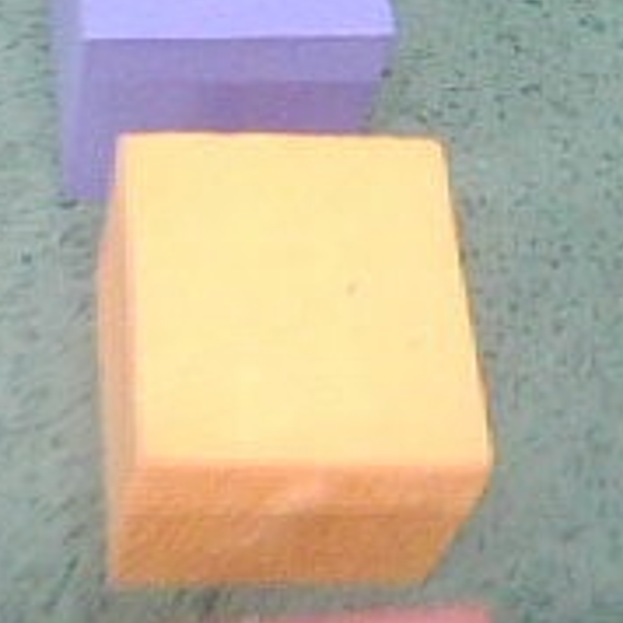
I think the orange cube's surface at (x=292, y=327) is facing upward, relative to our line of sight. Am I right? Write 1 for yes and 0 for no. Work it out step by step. Normal (right, down, forward): (0.17, -0.45, -0.88)
Result: 1
